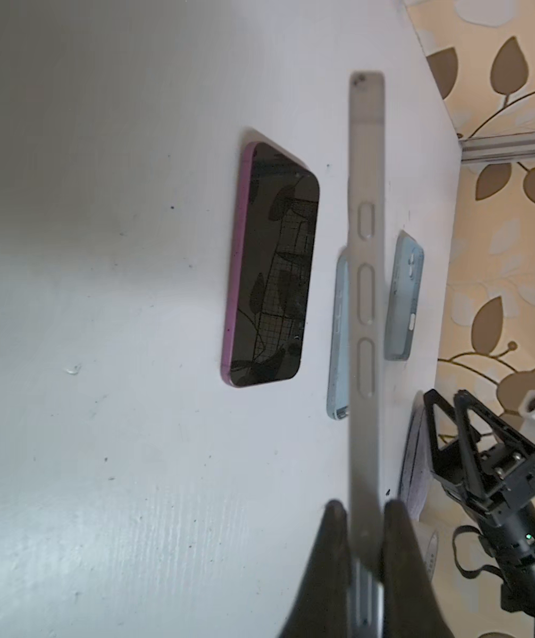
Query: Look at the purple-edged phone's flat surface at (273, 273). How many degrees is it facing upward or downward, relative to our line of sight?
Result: 5° down.
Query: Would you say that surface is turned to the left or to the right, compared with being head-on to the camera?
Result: Right.
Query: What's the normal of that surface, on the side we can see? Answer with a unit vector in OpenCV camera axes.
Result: [0.73, 0.13, -0.68]
